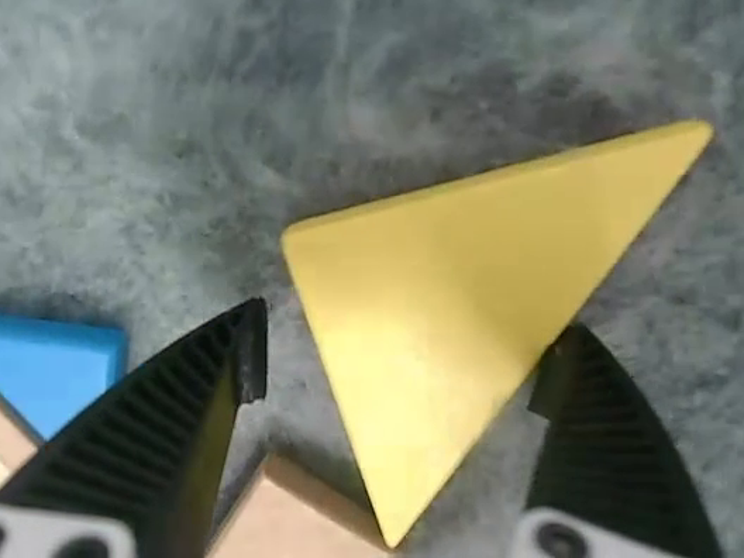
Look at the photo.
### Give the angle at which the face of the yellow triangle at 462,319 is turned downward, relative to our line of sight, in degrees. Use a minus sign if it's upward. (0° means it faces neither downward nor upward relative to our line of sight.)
27

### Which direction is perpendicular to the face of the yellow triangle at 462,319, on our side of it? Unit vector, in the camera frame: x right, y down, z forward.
(-0.07, 0.40, -0.92)

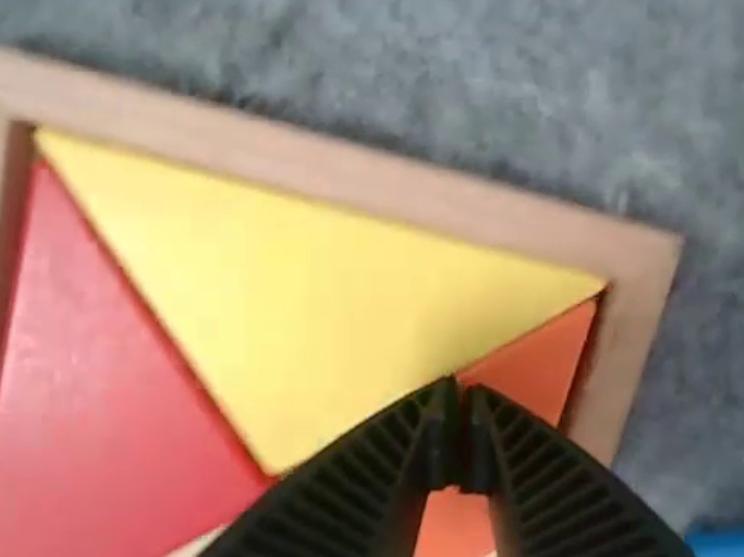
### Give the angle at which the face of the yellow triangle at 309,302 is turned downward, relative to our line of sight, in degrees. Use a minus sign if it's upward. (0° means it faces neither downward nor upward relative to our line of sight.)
13

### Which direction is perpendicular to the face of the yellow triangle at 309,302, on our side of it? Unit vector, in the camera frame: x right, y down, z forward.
(-0.13, 0.18, -0.97)

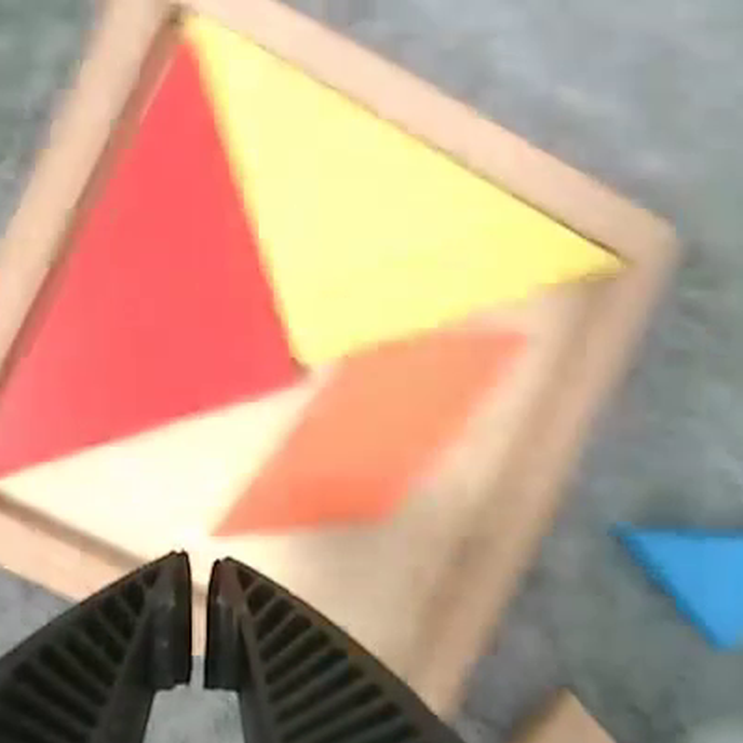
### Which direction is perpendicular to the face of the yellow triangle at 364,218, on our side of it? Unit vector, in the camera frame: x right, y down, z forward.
(0.25, -0.03, -0.97)

